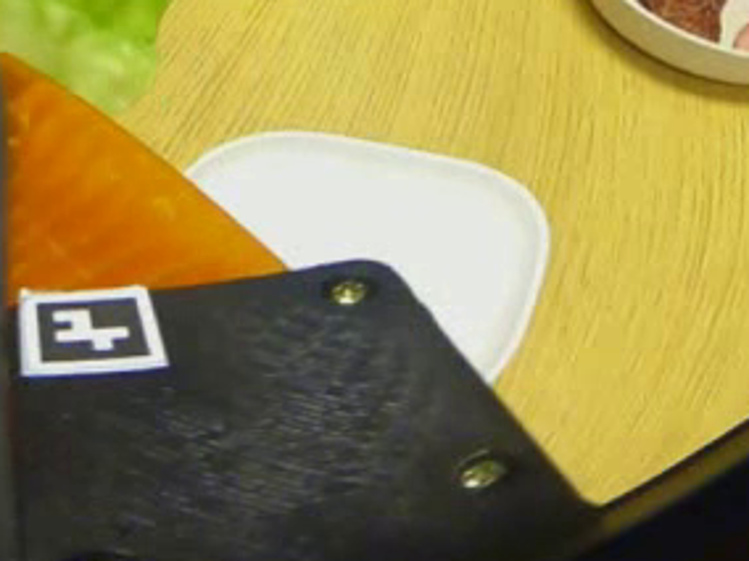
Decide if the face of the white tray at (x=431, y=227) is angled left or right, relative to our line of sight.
right
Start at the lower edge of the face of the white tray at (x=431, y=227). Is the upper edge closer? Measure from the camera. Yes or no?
no
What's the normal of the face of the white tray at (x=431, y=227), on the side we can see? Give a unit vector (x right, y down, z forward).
[0.15, -0.48, -0.86]
